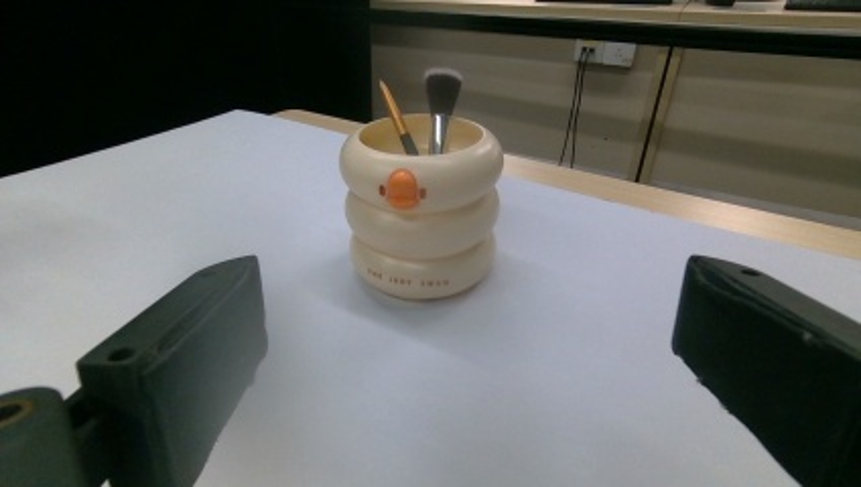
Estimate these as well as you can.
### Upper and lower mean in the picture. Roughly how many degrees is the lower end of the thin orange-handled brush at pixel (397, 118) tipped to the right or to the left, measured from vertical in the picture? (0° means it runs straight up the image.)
24 degrees right.

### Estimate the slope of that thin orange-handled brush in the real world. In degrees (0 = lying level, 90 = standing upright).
49 degrees.

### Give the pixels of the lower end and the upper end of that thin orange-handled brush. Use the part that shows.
(413, 154) and (380, 80)

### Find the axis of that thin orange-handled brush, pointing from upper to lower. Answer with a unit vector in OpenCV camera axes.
(0.40, 0.92, -0.03)

